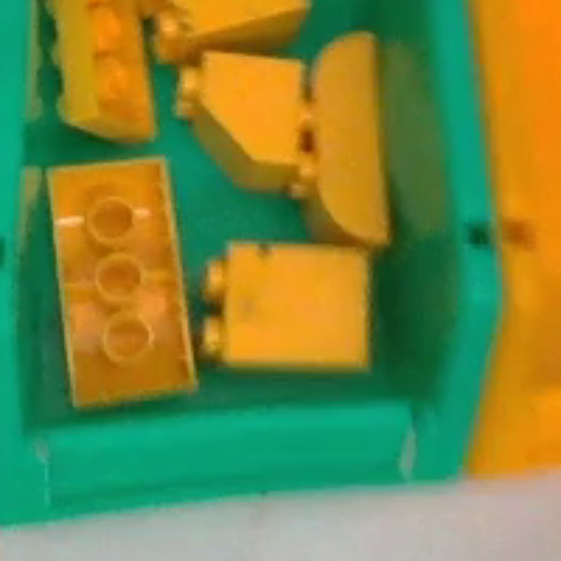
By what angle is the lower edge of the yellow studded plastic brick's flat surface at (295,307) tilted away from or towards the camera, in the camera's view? 9° towards
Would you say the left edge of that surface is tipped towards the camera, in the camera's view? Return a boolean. True
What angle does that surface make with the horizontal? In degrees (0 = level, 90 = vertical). 2°
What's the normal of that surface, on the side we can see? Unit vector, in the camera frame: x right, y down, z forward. [0.19, -0.17, -0.97]
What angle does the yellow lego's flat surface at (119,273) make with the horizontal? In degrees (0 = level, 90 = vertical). 2°
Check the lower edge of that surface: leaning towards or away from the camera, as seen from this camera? Towards
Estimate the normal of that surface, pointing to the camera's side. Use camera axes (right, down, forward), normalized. [0.13, -0.19, -0.97]
